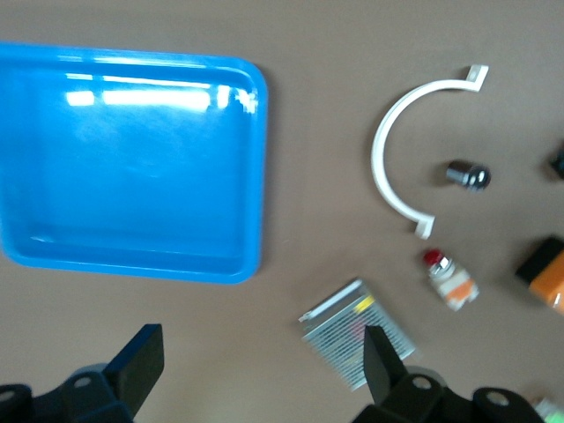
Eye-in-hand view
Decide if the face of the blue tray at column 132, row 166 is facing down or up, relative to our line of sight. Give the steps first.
Normal (right, down, forward): (-0.04, 0.28, -0.96)
Result: Down
